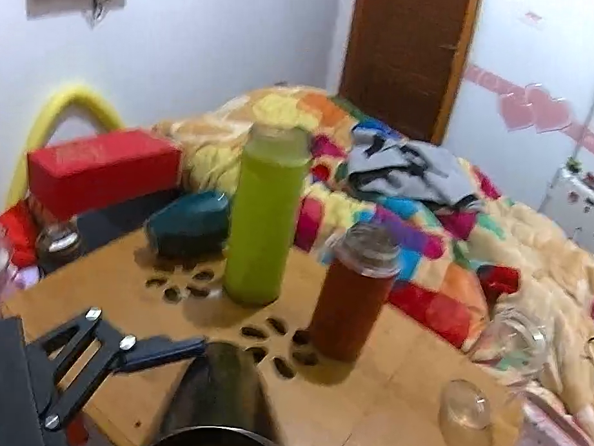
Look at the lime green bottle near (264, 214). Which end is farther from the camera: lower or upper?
the lower end
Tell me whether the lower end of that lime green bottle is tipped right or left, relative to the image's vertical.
left
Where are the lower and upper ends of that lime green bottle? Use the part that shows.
(246, 304) and (282, 124)
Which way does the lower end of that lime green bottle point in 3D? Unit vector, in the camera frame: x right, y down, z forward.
x=-0.23, y=0.87, z=0.43
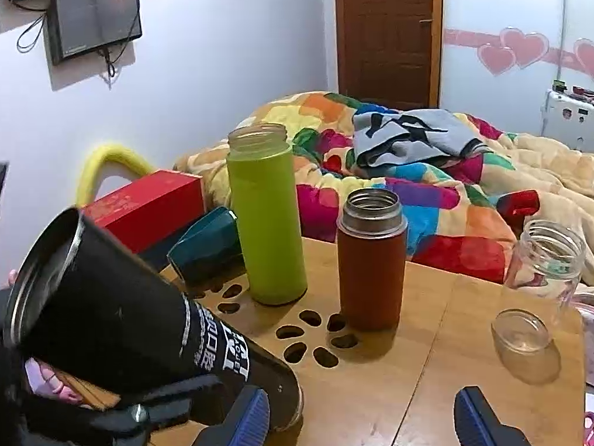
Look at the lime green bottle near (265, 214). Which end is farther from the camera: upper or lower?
the lower end
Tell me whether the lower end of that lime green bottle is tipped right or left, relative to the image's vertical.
right
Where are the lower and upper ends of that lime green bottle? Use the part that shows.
(281, 304) and (253, 124)
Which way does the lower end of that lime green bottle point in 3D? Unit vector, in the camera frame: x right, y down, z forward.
x=0.11, y=0.89, z=0.45
